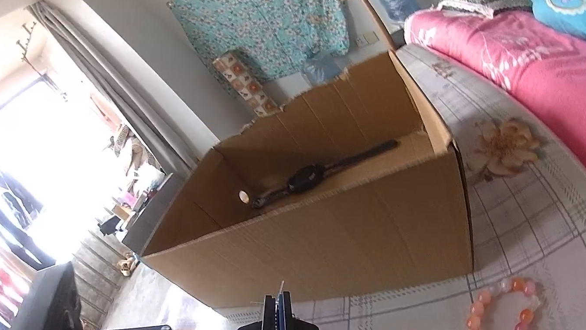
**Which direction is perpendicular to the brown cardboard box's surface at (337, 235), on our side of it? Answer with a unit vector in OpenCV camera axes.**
(-0.16, 0.62, -0.77)

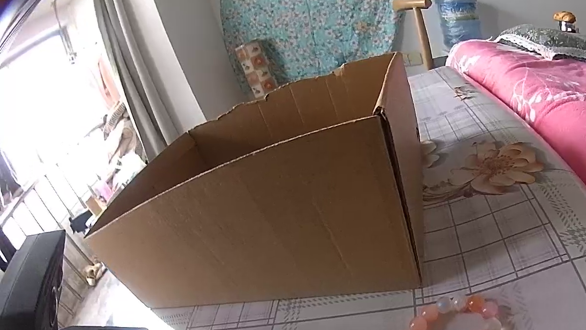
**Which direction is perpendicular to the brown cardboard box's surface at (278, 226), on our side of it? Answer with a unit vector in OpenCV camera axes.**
(-0.28, 0.52, -0.80)

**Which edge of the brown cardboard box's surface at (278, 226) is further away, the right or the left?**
the left edge

